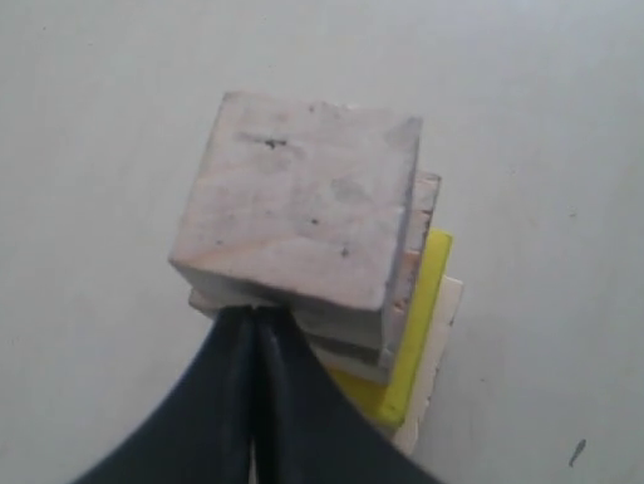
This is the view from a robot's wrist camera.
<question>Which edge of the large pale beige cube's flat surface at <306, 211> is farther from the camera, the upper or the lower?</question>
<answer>upper</answer>
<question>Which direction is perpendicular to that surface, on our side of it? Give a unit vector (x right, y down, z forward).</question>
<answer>x=-0.08, y=-0.30, z=-0.95</answer>
